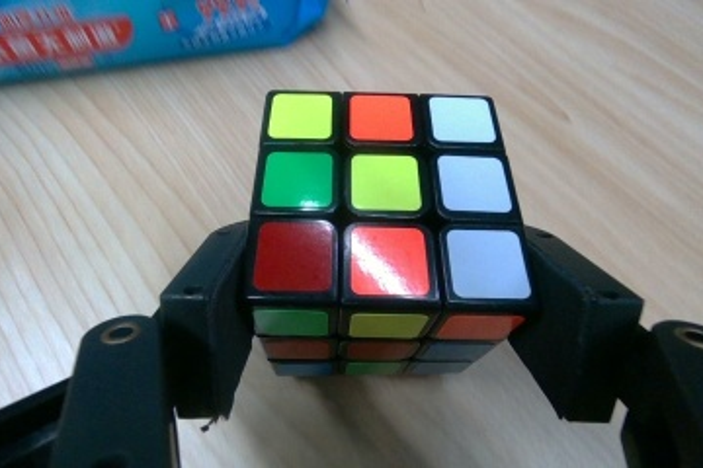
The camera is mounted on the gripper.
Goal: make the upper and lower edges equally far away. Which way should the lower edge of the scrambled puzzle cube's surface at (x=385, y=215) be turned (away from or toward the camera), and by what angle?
Turn it away from the camera by 28°.

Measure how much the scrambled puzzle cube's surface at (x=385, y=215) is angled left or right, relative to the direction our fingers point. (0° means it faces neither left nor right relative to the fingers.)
Right by 1°.

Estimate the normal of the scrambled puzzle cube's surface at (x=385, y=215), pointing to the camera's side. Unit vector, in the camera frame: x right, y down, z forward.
(0.06, -0.43, -0.90)

